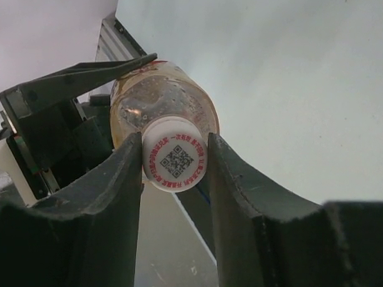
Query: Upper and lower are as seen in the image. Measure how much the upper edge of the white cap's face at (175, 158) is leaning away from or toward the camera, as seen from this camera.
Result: toward by 19°
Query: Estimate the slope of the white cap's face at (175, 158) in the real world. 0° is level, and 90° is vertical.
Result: 61°
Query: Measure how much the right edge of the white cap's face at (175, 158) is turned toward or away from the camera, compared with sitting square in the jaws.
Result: away by 6°
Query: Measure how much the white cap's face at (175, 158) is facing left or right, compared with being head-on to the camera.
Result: right by 6°
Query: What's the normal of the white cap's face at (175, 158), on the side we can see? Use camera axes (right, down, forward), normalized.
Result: (0.14, 0.28, -0.95)
